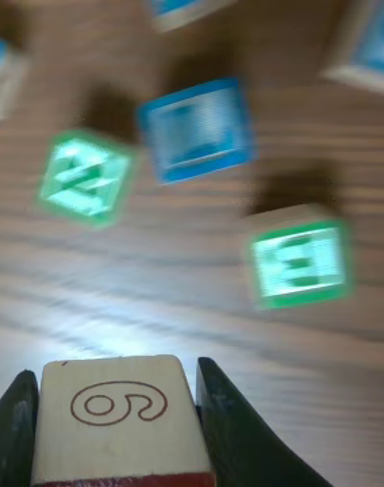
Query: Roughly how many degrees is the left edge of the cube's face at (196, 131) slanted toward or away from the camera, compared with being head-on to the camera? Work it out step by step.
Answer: Normal (right, down, forward): [0.01, 0.28, -0.96]
Result: 1° toward.
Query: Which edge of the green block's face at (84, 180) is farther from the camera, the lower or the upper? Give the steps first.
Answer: Normal (right, down, forward): [0.01, 0.28, -0.96]
Result: Lower.
